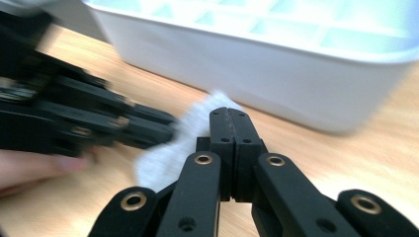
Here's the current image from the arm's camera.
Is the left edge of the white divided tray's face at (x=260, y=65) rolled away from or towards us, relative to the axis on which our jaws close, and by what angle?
31 degrees away from us
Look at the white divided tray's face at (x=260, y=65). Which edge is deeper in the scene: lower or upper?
the lower edge
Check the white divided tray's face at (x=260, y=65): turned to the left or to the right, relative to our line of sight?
to the left
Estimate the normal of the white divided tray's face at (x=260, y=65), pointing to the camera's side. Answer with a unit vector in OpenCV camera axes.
(-0.52, 0.74, -0.44)
